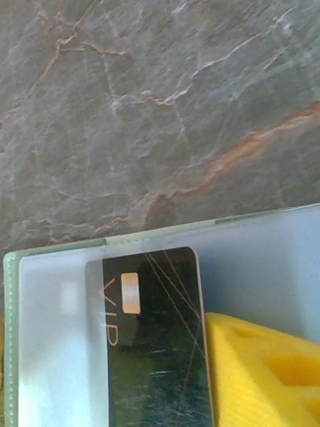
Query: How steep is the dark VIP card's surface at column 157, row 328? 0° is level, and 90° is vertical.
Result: 5 deg.
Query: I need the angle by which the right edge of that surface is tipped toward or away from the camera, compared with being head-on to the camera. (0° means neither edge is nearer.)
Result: 32 deg toward the camera.
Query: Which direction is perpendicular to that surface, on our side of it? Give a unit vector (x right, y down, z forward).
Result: x=-0.51, y=-0.09, z=-0.85
